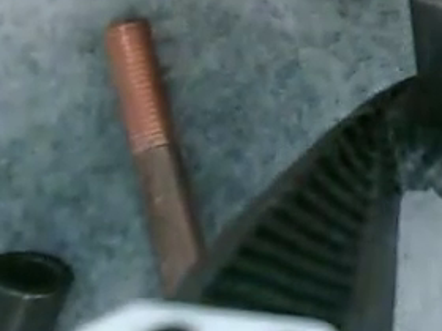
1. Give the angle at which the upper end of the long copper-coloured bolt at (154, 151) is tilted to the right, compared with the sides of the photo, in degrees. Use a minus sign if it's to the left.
-14
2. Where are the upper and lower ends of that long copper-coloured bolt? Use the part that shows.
(122, 21) and (188, 285)
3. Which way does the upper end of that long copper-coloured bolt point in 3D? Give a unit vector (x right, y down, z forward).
[-0.28, -0.96, -0.02]
